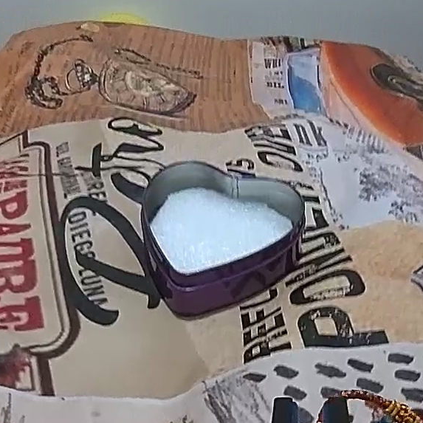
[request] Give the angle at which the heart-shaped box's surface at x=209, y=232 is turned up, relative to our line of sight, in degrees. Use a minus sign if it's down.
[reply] 48
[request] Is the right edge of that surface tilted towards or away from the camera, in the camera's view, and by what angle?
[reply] Towards the camera by 2°.
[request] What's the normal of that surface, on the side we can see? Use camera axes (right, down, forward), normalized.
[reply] x=-0.01, y=-0.78, z=-0.63
